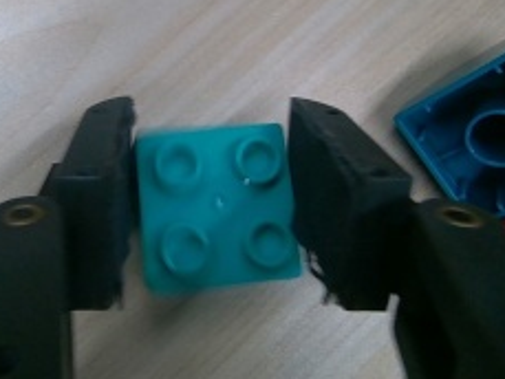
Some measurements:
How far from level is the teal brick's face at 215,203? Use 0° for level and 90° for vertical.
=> 4°
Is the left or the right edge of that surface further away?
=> The right edge
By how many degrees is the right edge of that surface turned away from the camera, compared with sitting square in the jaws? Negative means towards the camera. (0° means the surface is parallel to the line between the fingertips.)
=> 6
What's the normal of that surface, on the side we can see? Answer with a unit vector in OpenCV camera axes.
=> (0.28, -0.01, -0.96)
